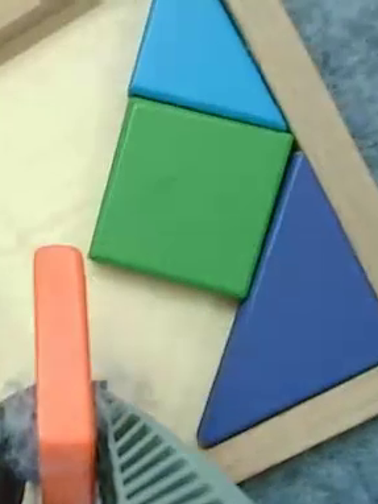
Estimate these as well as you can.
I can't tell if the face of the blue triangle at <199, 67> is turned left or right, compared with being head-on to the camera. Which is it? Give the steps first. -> Normal (right, down, forward): [0.13, -0.03, -0.99]
Result: Right
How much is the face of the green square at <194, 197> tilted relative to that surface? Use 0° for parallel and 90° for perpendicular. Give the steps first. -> Normal (right, down, forward): [0.15, -0.01, -0.99]
Other normal: [0.13, -0.03, -0.99]
Result: 2 degrees
